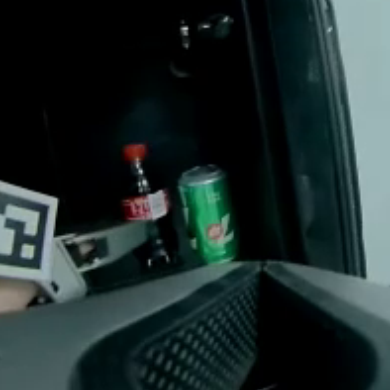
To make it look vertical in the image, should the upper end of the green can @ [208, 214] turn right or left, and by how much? turn it 11 degrees right
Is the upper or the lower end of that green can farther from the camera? lower
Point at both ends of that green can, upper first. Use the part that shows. [199, 166] and [218, 263]
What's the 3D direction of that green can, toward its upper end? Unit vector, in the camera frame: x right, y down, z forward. x=-0.19, y=-0.96, z=-0.22
